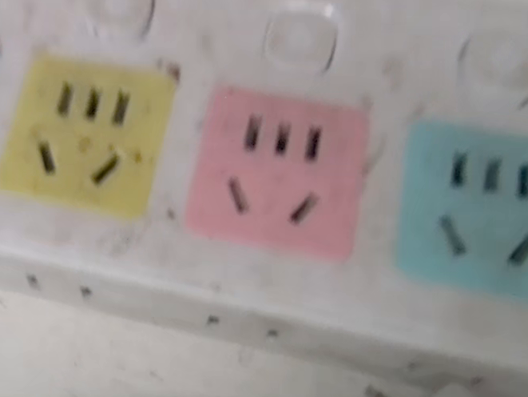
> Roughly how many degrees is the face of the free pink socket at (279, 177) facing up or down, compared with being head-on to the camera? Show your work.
Normal (right, down, forward): (0.16, -0.47, -0.87)
Result: up by 30 degrees
